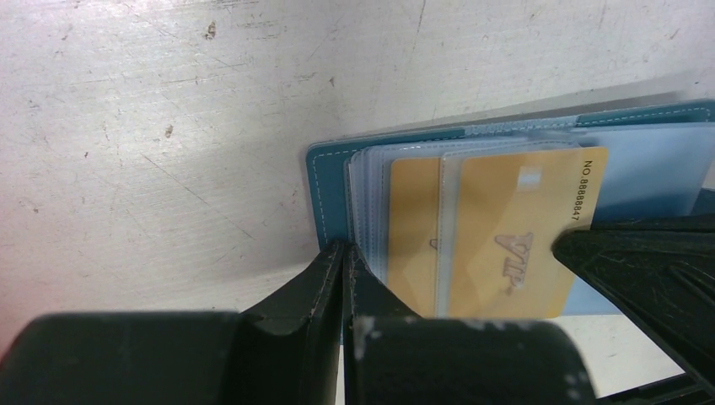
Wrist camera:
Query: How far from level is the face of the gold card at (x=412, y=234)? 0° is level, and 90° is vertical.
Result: 8 deg
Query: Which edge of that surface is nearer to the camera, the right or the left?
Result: left
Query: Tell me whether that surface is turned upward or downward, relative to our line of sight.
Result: down
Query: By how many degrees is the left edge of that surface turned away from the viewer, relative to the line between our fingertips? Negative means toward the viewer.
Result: -5
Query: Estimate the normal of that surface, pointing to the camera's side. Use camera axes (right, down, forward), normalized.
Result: x=0.08, y=0.50, z=-0.86
